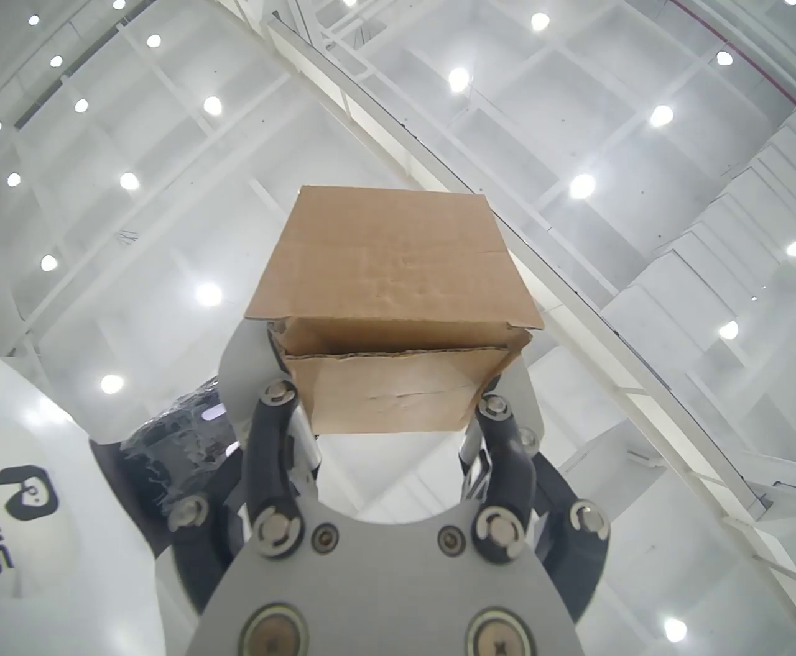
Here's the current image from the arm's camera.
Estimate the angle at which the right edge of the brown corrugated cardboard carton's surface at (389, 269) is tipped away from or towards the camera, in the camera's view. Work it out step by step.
Normal (right, down, forward): [0.08, -0.65, -0.76]
Result: away from the camera by 5°

